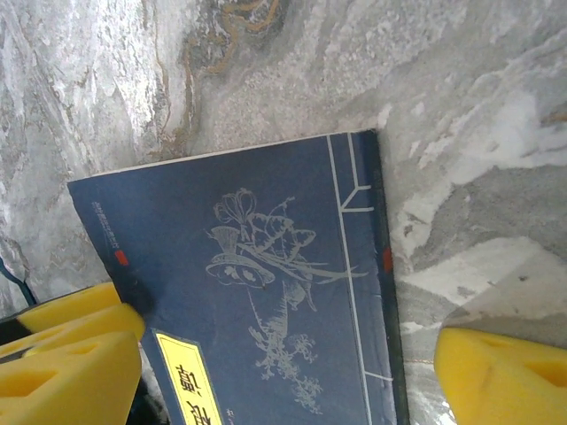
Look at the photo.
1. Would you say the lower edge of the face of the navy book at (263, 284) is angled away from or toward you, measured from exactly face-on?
Away from me.
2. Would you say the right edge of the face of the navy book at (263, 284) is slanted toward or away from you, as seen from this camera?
Toward me.
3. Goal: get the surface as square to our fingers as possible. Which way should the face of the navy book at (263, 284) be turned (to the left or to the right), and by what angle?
Turn it to the right by 32°.
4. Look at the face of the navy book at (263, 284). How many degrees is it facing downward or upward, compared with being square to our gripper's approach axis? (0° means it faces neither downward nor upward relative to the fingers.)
Upward by 3°.
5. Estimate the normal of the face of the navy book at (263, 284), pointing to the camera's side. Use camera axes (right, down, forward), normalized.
x=-0.53, y=0.34, z=-0.78
